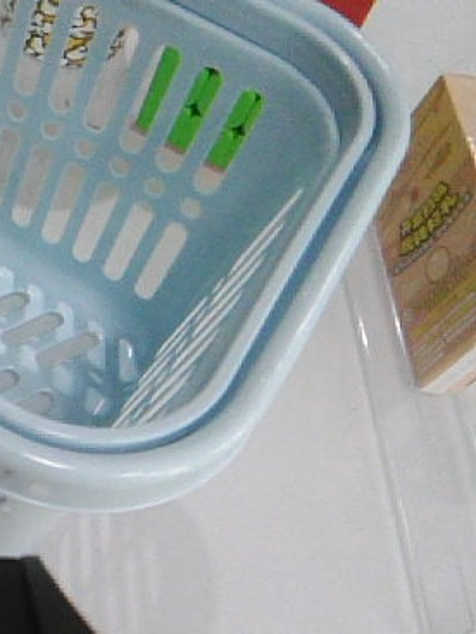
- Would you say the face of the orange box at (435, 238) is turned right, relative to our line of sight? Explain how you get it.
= Normal (right, down, forward): x=-0.90, y=-0.12, z=-0.41
Result: No
